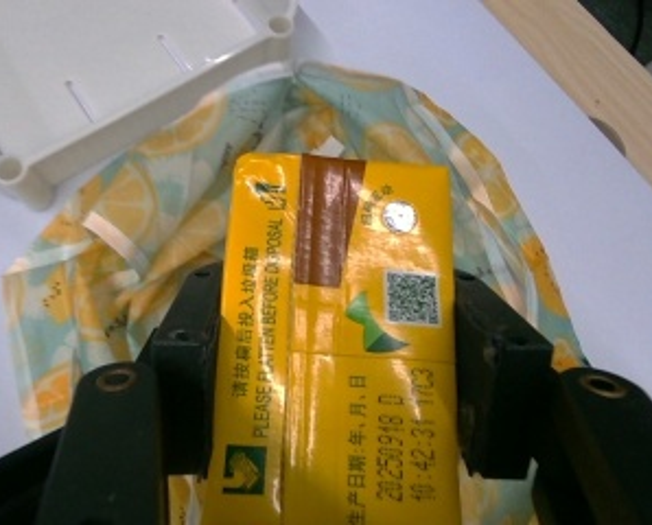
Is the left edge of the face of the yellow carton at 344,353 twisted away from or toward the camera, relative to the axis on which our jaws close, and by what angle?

Toward by 1°.

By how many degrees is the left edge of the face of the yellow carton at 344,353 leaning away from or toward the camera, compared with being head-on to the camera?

Toward by 9°.

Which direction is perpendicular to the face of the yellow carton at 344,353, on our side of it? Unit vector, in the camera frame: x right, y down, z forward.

(0.11, -0.30, -0.95)

